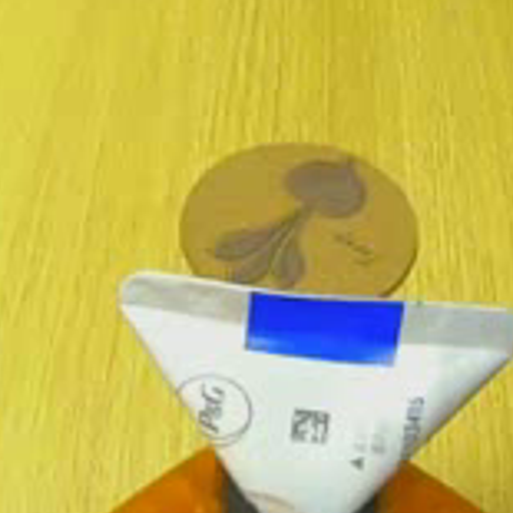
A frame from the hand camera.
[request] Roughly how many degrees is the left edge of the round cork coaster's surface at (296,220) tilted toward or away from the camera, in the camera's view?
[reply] 5° toward
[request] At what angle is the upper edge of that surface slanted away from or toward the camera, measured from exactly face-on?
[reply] 37° away
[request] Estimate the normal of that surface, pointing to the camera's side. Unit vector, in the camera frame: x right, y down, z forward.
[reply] [0.04, -0.56, -0.82]
